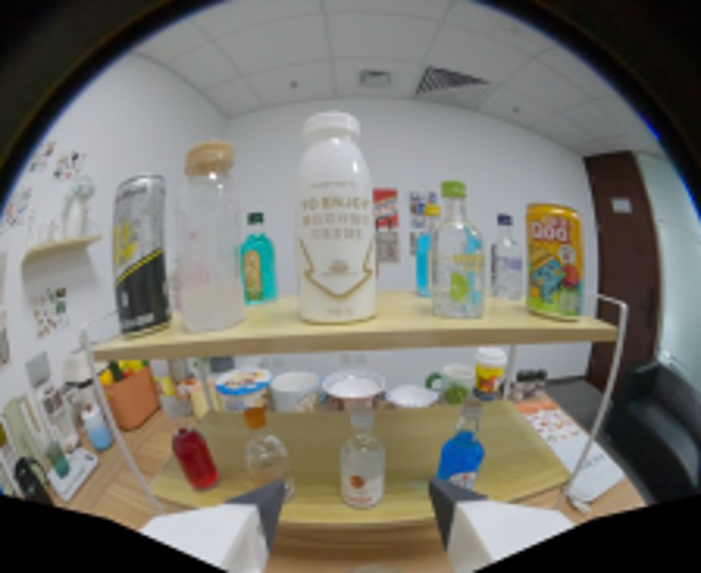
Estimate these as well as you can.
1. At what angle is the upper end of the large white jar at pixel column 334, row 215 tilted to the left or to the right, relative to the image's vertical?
to the left by 4°
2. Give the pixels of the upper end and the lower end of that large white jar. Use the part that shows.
column 327, row 113 and column 341, row 322
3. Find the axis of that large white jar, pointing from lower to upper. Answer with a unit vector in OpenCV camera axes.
x=-0.07, y=-1.00, z=-0.03
